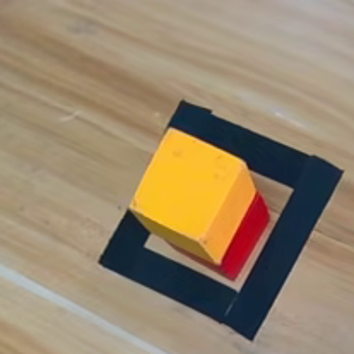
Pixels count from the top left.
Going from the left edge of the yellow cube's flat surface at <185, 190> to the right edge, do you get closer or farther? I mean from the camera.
closer
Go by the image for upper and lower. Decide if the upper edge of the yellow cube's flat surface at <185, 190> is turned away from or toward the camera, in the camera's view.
away
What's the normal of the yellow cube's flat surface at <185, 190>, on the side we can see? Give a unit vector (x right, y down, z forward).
(-0.25, -0.37, -0.89)
